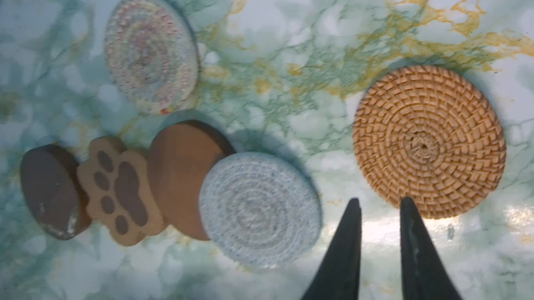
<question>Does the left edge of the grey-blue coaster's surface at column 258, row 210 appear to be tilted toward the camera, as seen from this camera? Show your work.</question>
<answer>Normal (right, down, forward): [-0.43, 0.46, -0.78]
Result: no</answer>
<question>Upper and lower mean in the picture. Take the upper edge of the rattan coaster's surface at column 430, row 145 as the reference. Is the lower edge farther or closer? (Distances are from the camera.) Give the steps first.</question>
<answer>Normal (right, down, forward): [-0.58, 0.38, -0.72]
Result: farther</answer>
